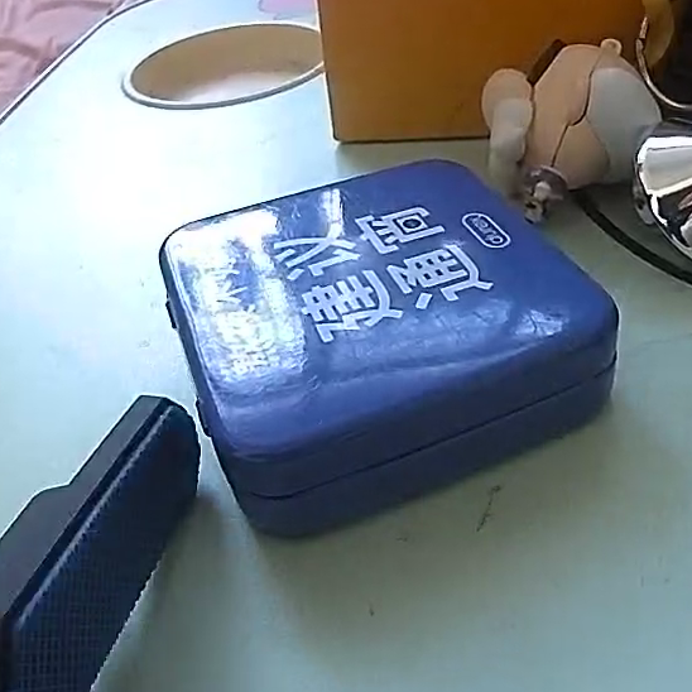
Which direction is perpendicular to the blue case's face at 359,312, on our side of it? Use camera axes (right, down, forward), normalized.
(-0.11, -0.70, -0.71)
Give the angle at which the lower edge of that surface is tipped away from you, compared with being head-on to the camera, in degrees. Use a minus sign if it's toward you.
-47
